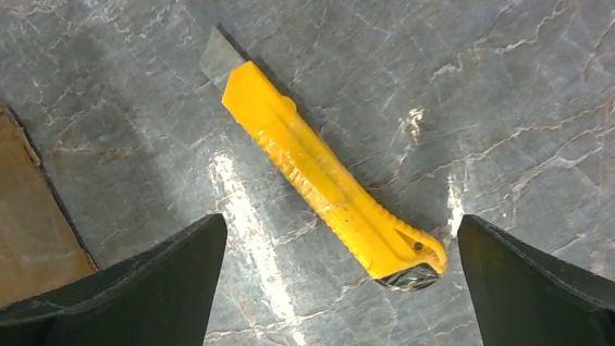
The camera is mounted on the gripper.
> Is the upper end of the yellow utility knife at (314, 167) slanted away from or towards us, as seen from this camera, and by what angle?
Away from us by 2 deg.
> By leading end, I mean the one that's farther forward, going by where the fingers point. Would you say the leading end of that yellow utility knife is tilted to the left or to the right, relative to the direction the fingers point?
To the left.
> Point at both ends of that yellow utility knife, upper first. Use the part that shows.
(202, 37) and (422, 292)
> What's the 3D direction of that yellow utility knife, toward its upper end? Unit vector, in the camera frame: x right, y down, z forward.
(-0.65, -0.76, 0.02)
